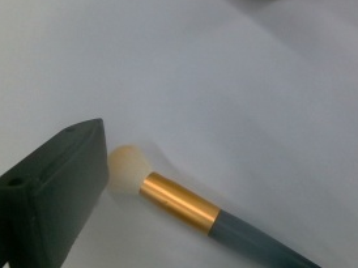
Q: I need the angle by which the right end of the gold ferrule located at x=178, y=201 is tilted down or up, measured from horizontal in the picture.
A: Down by 31°
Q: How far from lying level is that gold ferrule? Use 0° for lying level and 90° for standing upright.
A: 6°
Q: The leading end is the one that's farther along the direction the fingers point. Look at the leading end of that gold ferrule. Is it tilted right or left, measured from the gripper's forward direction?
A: Left
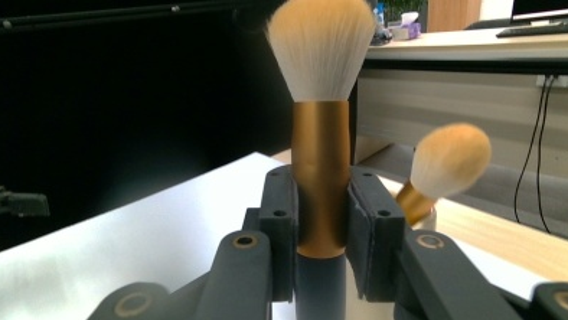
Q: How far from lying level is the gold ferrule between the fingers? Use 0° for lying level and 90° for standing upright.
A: 77°
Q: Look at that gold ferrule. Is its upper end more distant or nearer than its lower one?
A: Nearer
